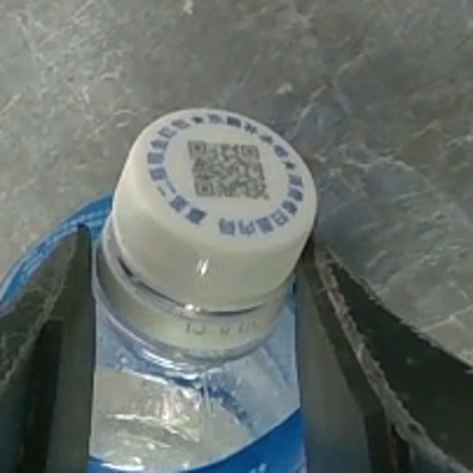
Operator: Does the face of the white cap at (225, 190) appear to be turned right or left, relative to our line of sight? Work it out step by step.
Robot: Normal (right, down, forward): x=0.26, y=-0.62, z=-0.74
Result: Right
